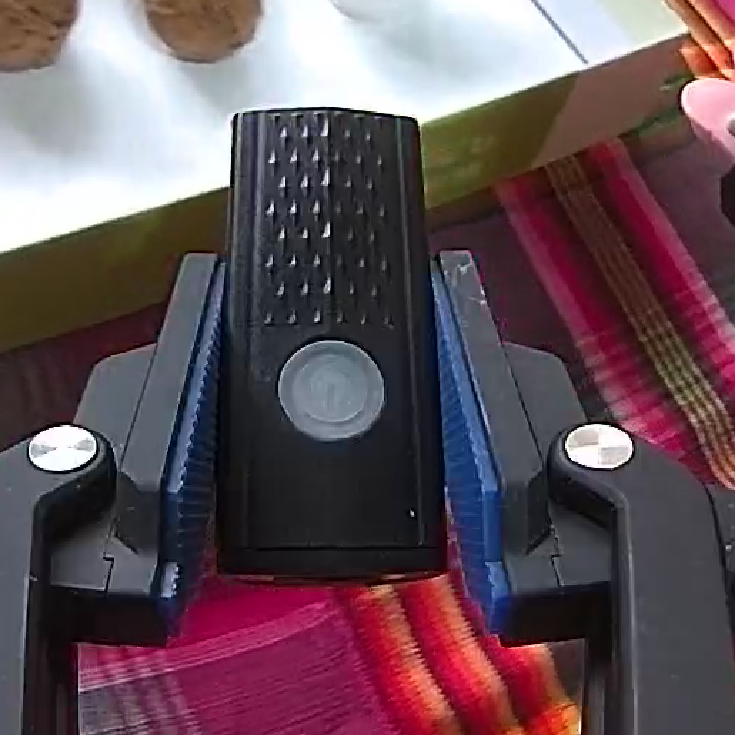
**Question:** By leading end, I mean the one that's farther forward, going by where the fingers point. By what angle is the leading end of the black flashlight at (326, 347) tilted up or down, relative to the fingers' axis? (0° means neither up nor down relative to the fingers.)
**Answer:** up by 40 deg

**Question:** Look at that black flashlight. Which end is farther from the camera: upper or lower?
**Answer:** upper

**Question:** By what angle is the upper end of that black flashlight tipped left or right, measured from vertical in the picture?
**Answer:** right by 1 deg

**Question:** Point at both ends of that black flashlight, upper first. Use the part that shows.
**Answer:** (330, 109) and (321, 583)

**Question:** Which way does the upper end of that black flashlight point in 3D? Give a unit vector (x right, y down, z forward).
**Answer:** x=0.00, y=-0.97, z=0.24

